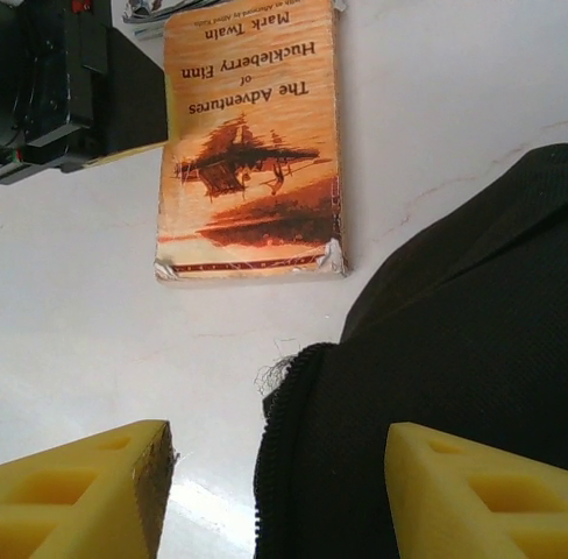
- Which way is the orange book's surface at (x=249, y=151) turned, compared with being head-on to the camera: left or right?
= Left.
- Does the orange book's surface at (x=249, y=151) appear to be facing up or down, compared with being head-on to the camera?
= Up.
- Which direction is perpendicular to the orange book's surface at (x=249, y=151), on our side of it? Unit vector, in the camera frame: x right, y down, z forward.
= [-0.24, -0.19, -0.95]
